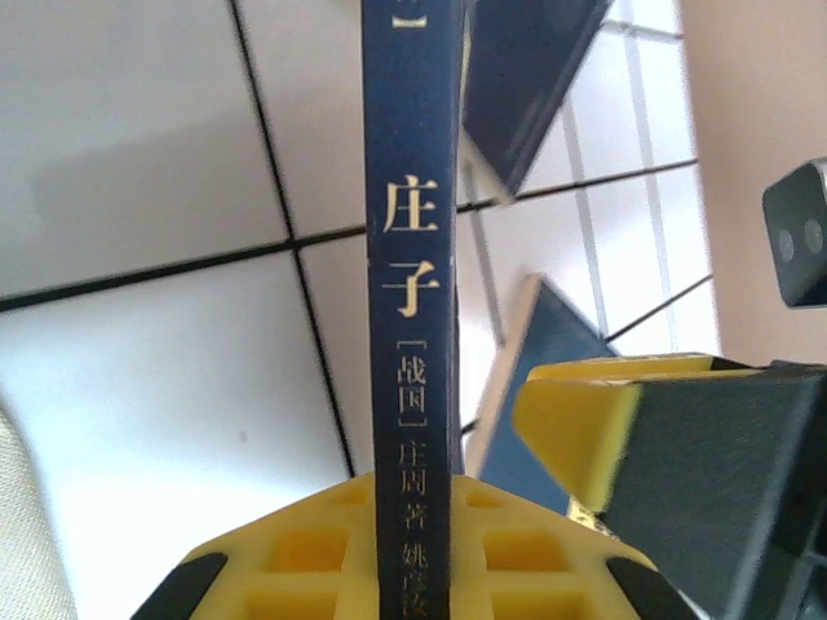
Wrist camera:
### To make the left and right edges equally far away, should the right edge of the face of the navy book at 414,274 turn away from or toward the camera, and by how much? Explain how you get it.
Normal (right, down, forward): x=-0.01, y=0.16, z=-0.99
Result: Turn it 1° away from the camera.

